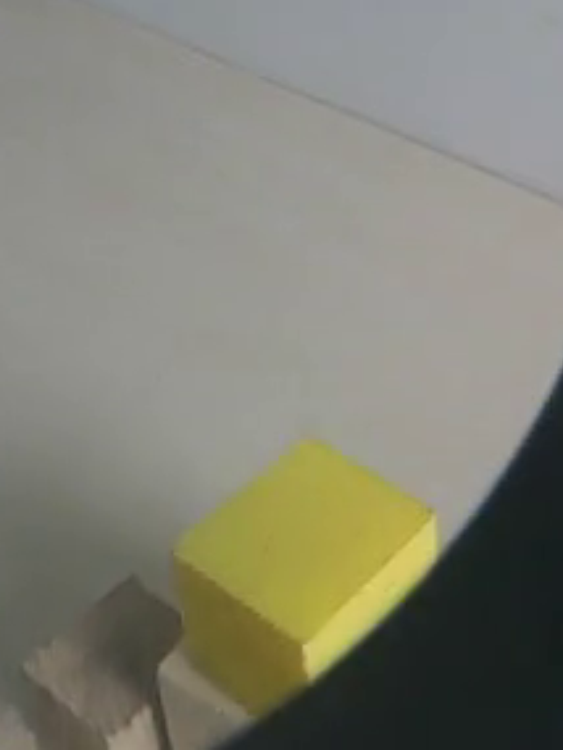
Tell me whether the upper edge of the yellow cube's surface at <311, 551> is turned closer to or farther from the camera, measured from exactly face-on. farther from the camera
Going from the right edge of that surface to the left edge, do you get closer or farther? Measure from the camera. farther
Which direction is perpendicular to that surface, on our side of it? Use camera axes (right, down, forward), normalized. (-0.12, -0.72, -0.68)
